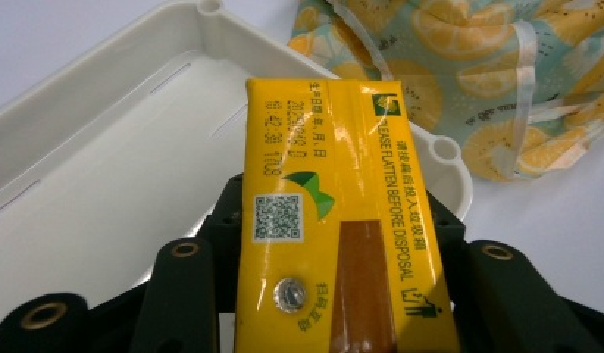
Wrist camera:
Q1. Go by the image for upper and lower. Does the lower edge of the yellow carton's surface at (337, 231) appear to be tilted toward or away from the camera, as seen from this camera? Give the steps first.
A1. Normal (right, down, forward): x=0.09, y=-0.40, z=-0.91
Result: toward

